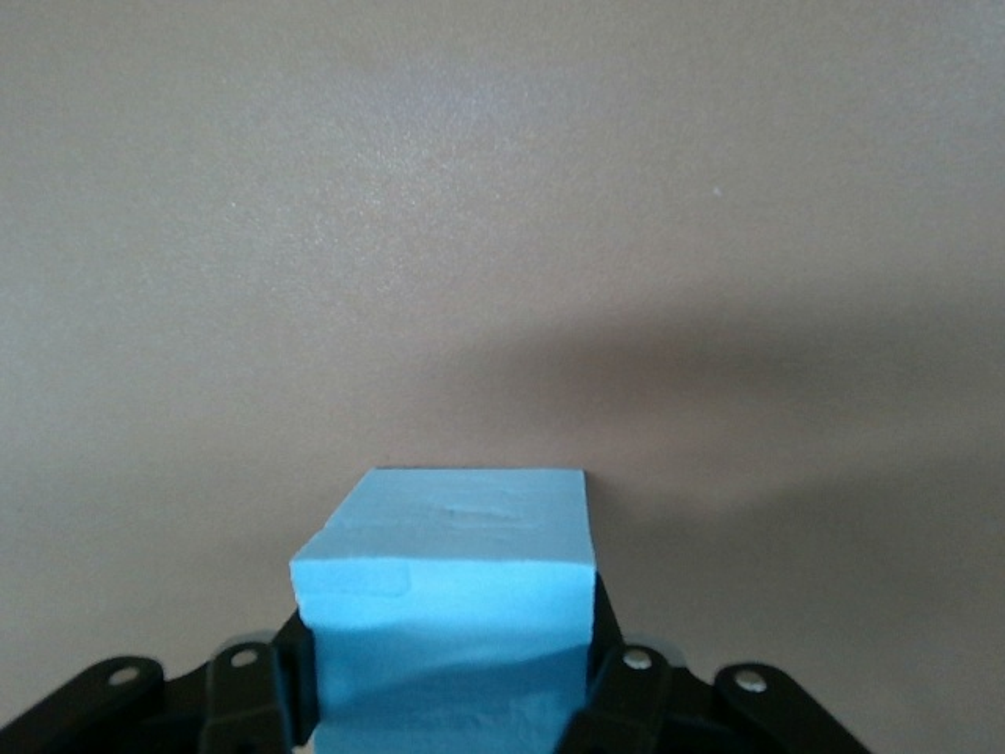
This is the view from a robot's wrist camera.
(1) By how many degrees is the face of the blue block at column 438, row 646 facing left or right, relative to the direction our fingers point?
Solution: 1 deg left
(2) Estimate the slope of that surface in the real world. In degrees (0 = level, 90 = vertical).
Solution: 6 deg
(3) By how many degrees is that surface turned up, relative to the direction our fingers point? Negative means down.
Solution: -6
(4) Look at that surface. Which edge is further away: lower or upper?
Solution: the lower edge
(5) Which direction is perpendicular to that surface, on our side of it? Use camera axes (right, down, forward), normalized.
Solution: [-0.02, 0.21, -0.98]
